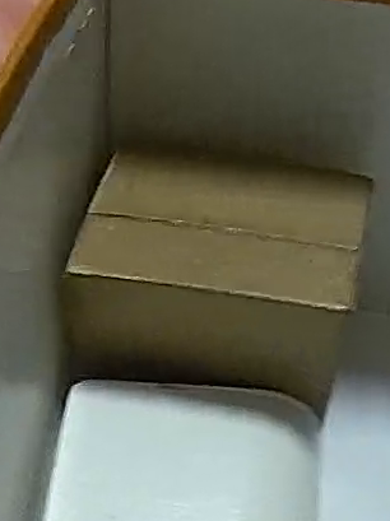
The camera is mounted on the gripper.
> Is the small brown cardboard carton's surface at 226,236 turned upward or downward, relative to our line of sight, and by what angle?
42 degrees upward
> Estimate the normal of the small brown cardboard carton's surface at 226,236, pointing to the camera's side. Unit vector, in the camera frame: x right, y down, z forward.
x=0.05, y=-0.66, z=-0.75
